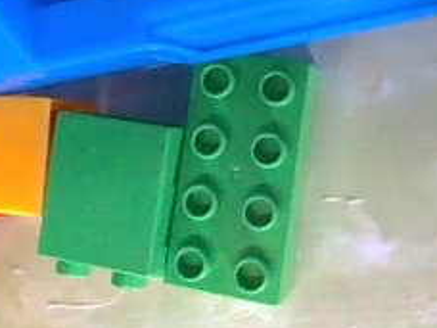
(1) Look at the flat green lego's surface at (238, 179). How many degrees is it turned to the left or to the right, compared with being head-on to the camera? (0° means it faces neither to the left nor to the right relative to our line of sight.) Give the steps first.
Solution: Normal (right, down, forward): (-0.24, 0.05, -0.97)
Result: 12° to the left
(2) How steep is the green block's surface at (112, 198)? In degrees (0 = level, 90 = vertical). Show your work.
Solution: Normal (right, down, forward): (-0.24, 0.05, -0.97)
Up: (-0.25, 0.05, -0.97)
Result: 0°
